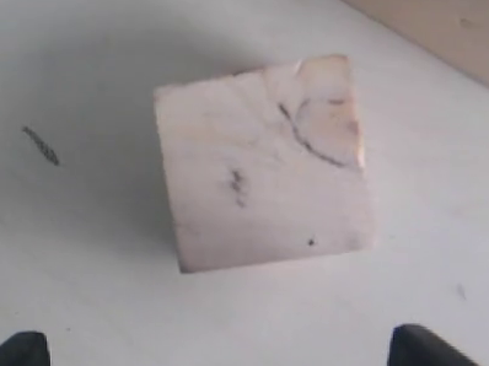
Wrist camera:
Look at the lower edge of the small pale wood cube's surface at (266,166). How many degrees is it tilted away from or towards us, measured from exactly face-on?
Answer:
4° towards
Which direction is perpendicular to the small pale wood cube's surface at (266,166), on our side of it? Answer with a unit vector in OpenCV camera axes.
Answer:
x=-0.02, y=-0.04, z=-1.00
